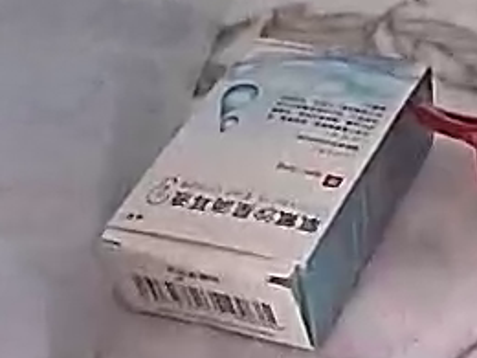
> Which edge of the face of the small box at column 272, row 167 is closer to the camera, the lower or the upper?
Lower.
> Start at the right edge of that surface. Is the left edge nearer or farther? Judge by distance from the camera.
Farther.
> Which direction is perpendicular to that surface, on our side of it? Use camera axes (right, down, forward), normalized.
[-0.17, -0.75, -0.64]
